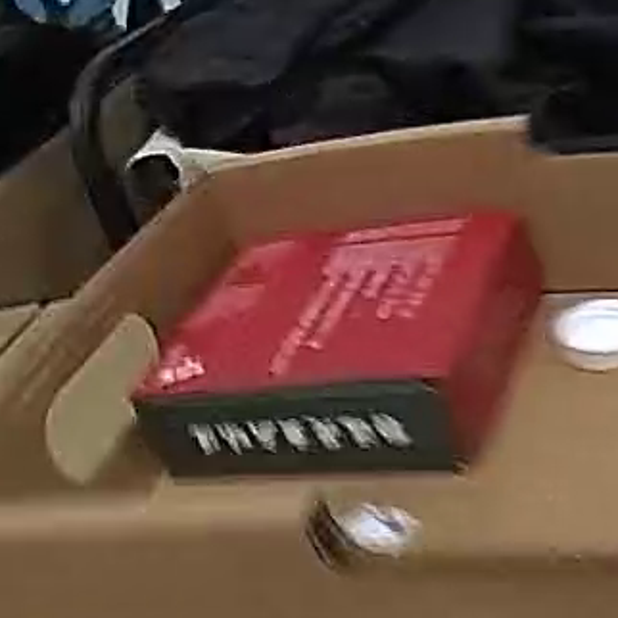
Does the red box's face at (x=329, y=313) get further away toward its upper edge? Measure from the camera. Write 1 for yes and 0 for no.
1
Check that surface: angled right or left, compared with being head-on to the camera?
Left
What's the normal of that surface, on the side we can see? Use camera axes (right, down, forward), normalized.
[-0.29, -0.84, -0.46]
